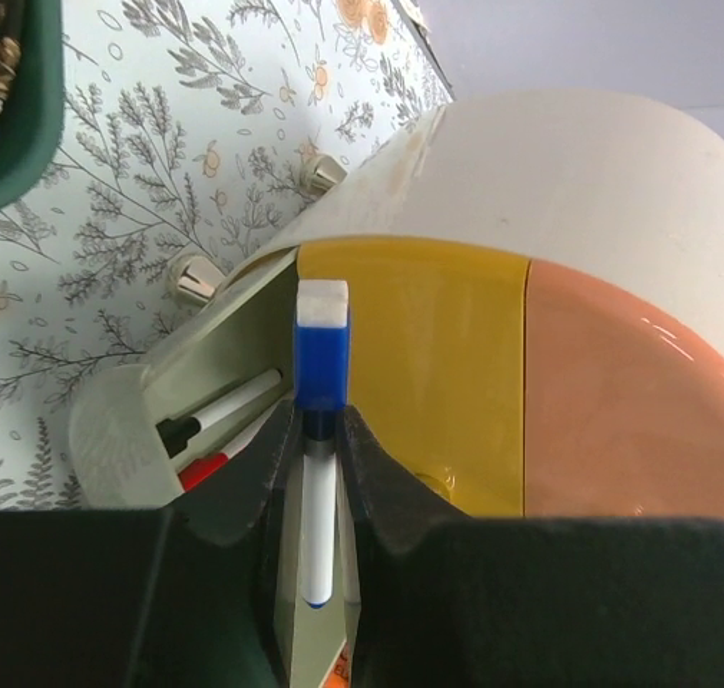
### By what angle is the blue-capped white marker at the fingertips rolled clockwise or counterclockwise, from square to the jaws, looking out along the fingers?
0 deg

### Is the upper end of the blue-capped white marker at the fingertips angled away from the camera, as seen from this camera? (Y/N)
N

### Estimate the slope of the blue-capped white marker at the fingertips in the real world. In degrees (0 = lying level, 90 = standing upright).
8 deg

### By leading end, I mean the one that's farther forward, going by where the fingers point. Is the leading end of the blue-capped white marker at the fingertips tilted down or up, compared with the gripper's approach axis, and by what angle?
72 deg up

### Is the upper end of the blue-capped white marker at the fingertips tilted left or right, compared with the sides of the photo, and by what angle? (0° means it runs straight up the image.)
0 deg

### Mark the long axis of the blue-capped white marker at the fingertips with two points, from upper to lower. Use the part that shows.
319,280 and 318,608

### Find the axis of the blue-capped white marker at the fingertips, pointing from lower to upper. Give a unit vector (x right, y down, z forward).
[0.04, -0.85, -0.53]

